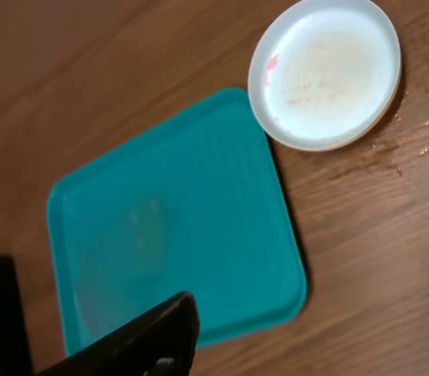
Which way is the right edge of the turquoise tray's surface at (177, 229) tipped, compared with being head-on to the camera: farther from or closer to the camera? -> Closer.
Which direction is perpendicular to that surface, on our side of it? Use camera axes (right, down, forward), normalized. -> (-0.63, -0.09, -0.77)
